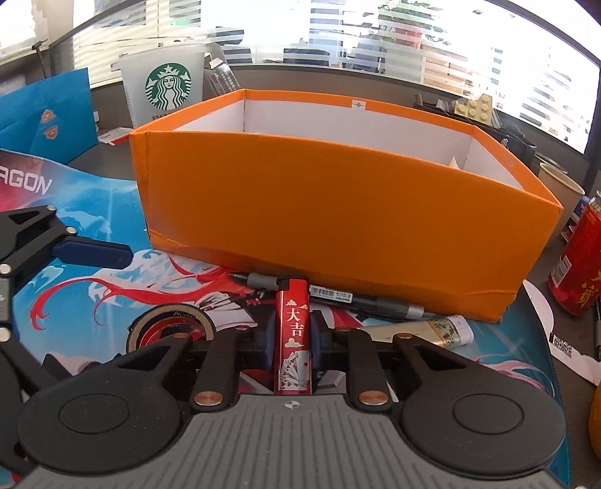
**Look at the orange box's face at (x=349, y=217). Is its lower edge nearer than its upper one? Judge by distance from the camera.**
no

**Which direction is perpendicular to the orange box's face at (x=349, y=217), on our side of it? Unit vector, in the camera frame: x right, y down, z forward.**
[-0.25, 0.56, -0.79]

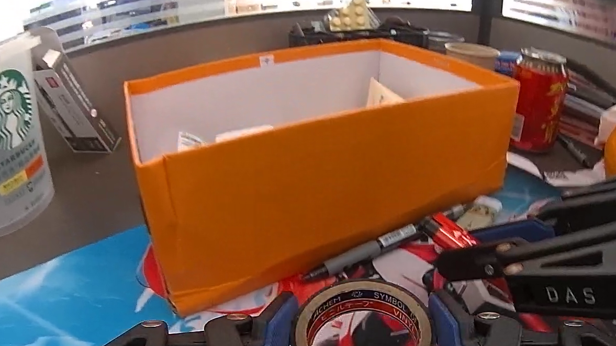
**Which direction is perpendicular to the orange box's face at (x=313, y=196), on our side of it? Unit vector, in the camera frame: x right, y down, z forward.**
[0.44, 0.39, -0.81]

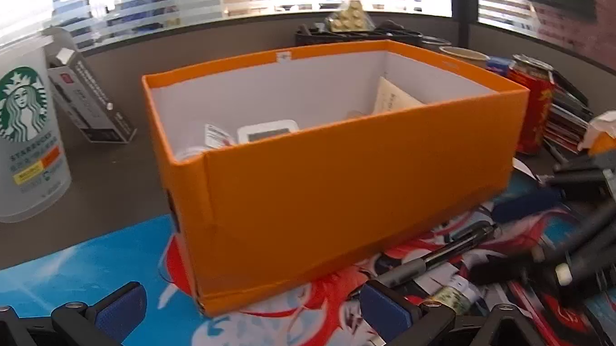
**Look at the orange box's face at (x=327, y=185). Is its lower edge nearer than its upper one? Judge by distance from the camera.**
no

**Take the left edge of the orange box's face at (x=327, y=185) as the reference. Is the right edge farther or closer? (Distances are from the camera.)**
farther

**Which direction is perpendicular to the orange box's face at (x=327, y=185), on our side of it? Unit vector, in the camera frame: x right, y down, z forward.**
[0.46, 0.42, -0.78]

